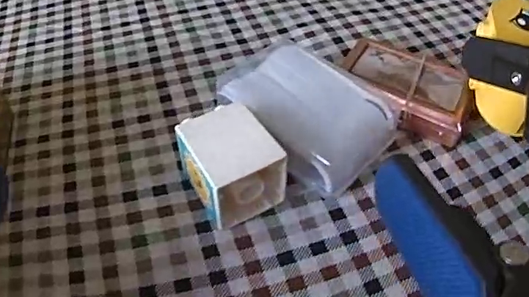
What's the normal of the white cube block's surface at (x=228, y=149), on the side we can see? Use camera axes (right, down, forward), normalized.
[0.00, -0.65, -0.76]

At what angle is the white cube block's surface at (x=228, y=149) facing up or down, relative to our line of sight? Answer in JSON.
{"direction": "up", "degrees": 41}

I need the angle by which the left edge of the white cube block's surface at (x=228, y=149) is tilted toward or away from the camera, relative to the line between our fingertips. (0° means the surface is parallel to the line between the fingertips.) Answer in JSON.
{"direction": "away", "degrees": 7}

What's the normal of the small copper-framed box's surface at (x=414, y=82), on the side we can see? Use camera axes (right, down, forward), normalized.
[0.00, -0.63, -0.78]

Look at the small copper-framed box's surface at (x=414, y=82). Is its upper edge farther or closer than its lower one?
farther

